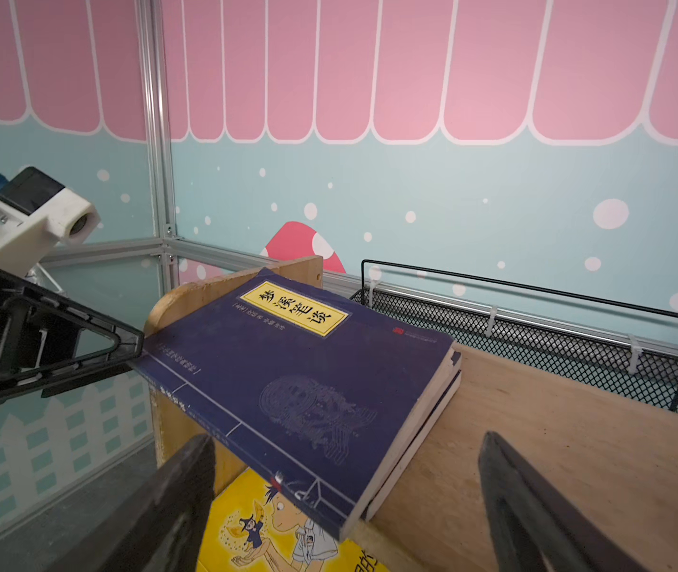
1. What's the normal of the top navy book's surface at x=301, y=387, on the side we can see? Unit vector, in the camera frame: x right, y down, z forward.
(-0.02, -0.90, -0.44)
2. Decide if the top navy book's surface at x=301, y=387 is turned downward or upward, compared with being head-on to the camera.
up
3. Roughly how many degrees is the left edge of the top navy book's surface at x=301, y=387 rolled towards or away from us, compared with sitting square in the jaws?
away by 1°
